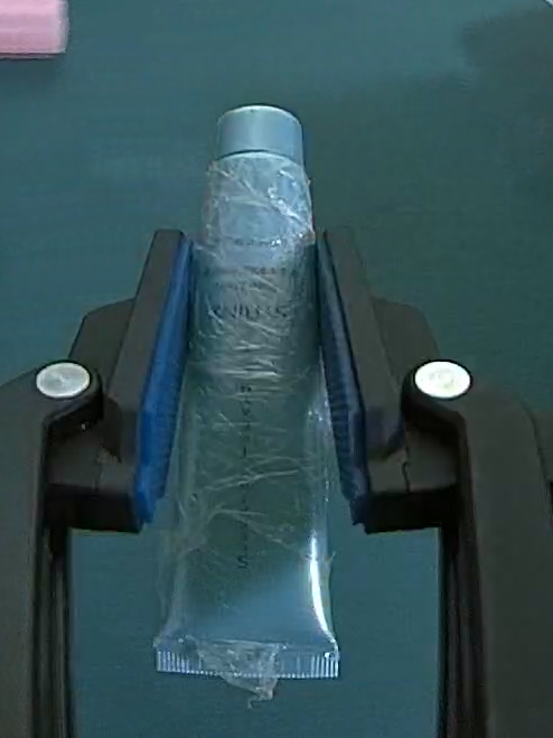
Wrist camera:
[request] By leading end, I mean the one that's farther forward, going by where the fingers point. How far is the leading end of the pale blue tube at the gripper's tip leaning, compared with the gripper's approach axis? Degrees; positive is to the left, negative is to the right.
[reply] -3
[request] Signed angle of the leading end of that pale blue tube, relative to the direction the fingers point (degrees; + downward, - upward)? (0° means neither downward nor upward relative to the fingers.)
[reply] -24
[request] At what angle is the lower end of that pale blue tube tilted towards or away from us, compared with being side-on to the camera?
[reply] Towards us by 27 deg
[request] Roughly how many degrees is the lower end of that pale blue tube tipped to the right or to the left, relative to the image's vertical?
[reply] To the left by 2 deg
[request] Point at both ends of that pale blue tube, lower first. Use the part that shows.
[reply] (236, 701) and (261, 106)
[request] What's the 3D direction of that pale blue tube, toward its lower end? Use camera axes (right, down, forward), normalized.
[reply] x=-0.01, y=0.91, z=-0.42
